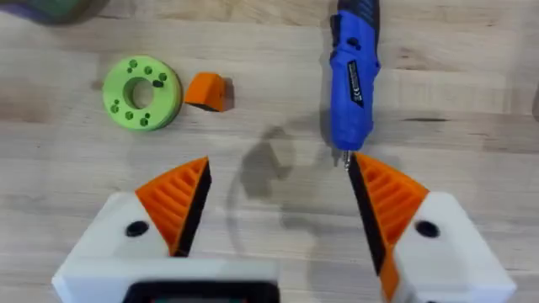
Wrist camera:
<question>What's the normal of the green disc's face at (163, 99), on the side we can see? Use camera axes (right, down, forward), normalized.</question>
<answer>x=-0.06, y=0.03, z=-1.00</answer>
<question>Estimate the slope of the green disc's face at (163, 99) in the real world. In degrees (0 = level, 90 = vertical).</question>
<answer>1°</answer>
